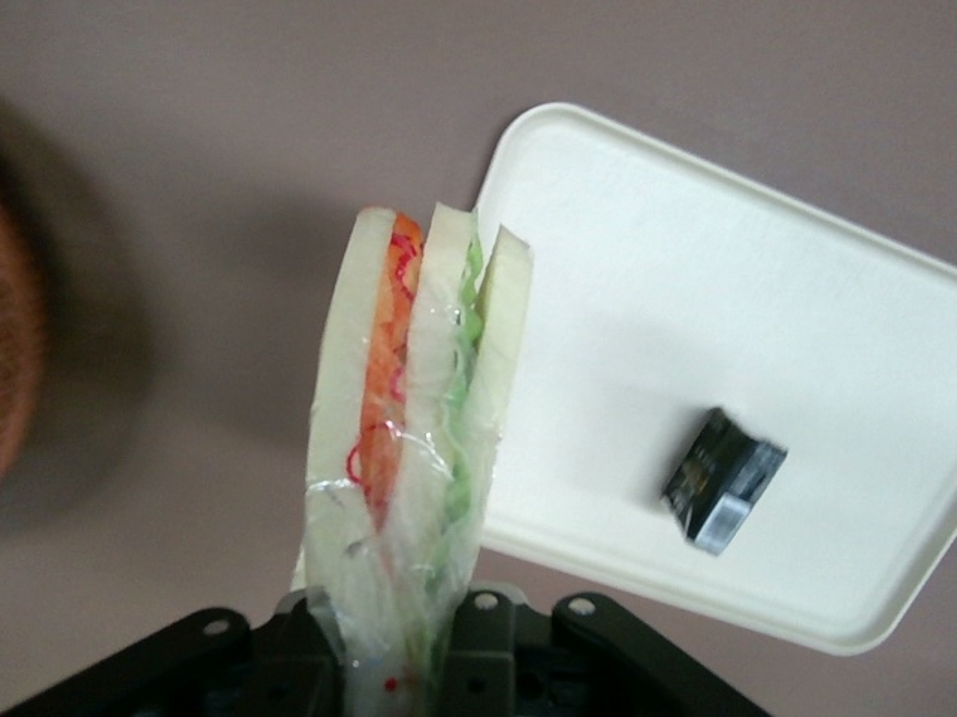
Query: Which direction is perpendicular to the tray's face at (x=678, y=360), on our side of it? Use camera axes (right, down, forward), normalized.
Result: (0.03, 0.25, -0.97)
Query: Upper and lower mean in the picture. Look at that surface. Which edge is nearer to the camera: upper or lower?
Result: Upper.
